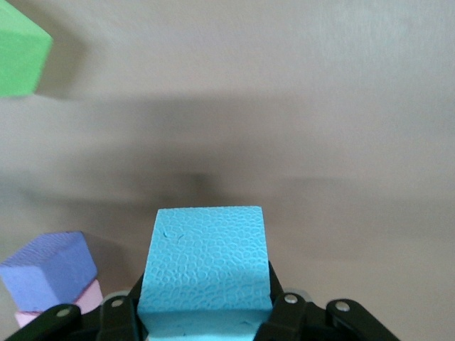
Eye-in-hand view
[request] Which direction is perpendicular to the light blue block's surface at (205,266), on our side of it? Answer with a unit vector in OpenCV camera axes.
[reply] [-0.03, -0.81, -0.59]
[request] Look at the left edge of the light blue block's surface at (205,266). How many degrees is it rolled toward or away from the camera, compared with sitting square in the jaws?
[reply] away from the camera by 1 degree
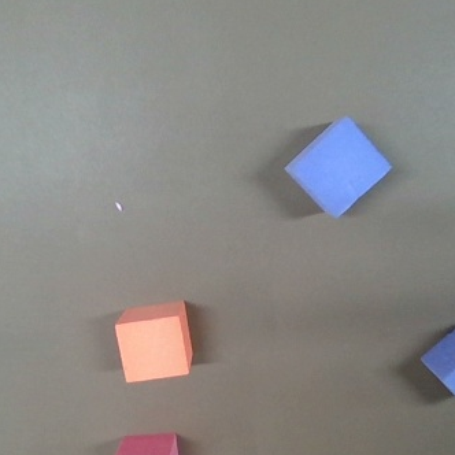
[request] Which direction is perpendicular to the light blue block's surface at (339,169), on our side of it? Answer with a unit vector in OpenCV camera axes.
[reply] [-0.04, 0.10, -0.99]
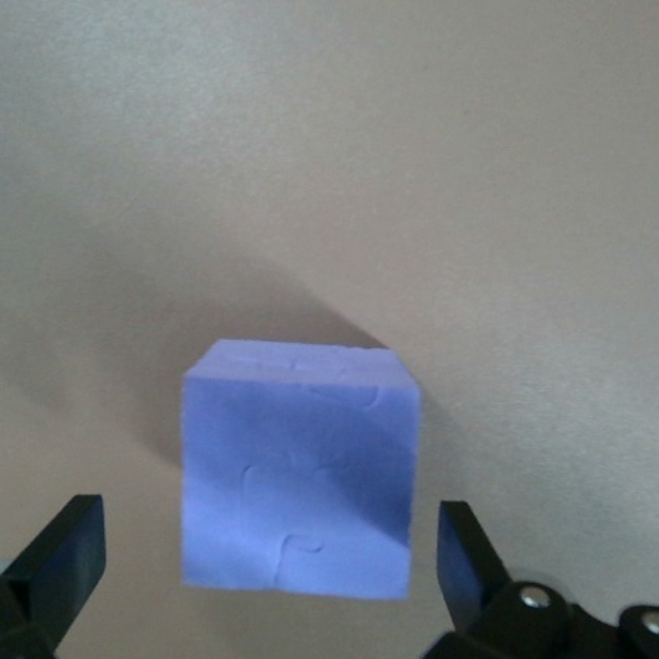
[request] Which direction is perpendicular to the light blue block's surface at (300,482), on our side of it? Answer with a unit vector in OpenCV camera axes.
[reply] [0.00, 0.11, -0.99]
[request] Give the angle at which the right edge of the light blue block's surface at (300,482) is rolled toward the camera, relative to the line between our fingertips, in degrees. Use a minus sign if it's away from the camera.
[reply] 2
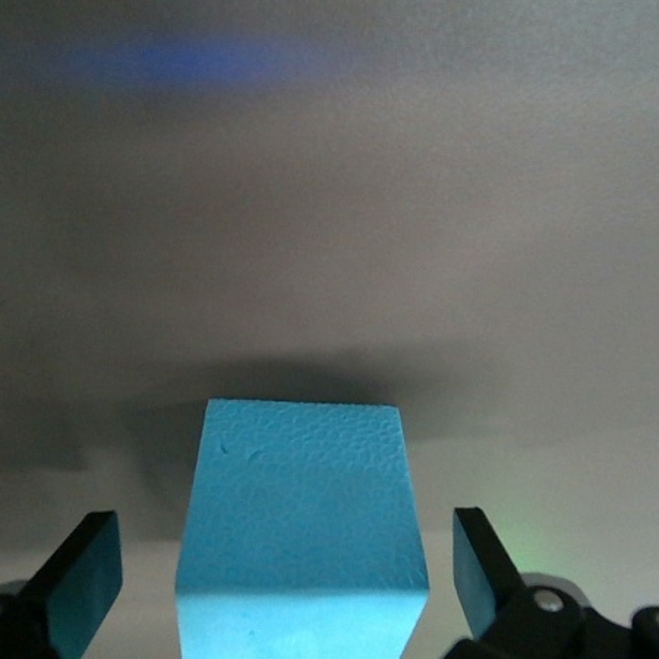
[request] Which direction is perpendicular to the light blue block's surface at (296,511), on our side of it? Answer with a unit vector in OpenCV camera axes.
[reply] [0.09, -0.81, -0.58]
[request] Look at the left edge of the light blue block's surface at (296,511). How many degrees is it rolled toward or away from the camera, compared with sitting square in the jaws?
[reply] toward the camera by 5 degrees
